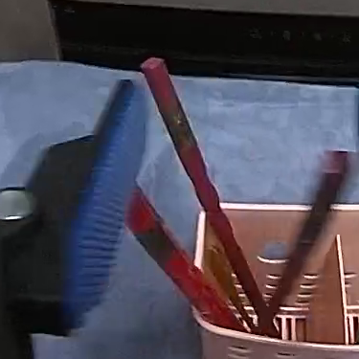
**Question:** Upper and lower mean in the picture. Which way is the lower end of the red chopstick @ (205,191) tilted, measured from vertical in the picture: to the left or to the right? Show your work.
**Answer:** Ends: lower (266,320); upper (150,58)
Result: To the right

